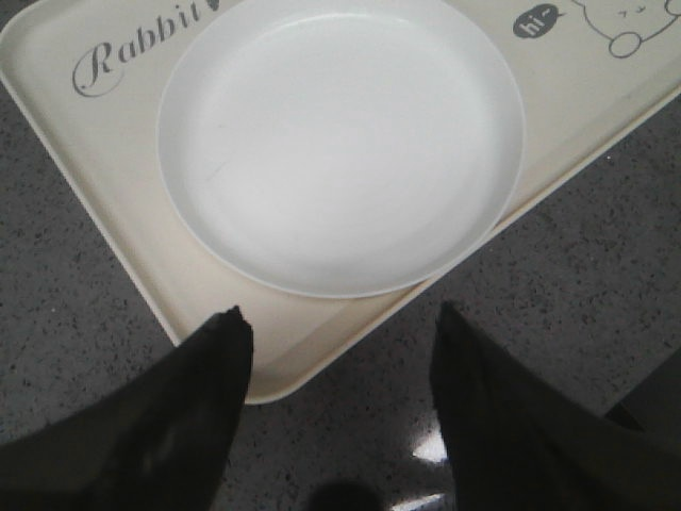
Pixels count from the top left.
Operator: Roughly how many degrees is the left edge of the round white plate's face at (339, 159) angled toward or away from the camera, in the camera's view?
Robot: 2 deg away from the camera.
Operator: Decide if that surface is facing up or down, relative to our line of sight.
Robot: Up.
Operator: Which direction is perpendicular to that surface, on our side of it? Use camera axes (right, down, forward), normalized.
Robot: [-0.03, -0.29, -0.96]
